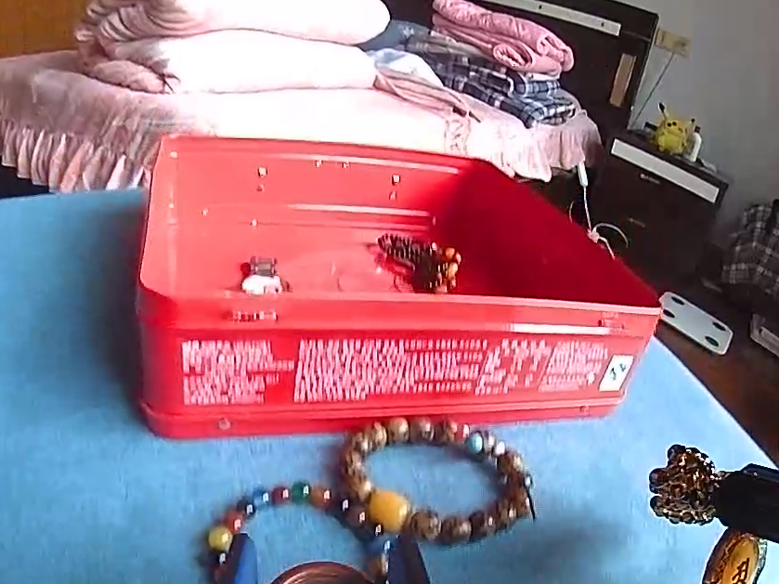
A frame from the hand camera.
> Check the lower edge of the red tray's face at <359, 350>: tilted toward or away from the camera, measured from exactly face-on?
Away from the camera
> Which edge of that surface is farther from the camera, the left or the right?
The right edge
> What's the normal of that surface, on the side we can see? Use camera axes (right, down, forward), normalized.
(0.30, 0.48, -0.82)
